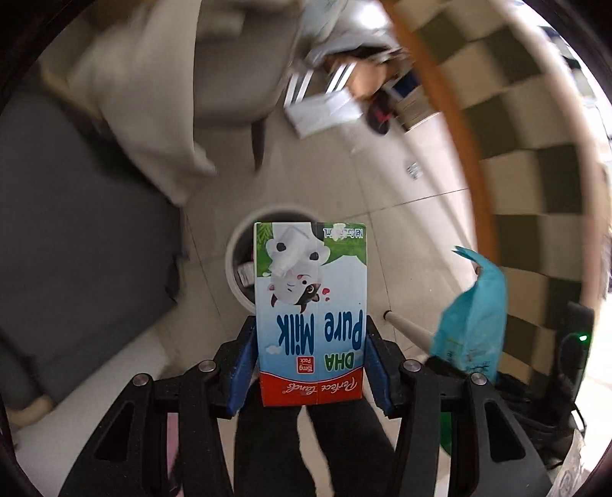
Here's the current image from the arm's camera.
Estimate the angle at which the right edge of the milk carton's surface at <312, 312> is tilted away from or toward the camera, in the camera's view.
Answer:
6 degrees away from the camera
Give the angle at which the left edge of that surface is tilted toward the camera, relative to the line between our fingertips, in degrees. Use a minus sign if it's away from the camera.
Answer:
4
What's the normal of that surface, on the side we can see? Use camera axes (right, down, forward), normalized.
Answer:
[0.08, -0.09, -0.99]
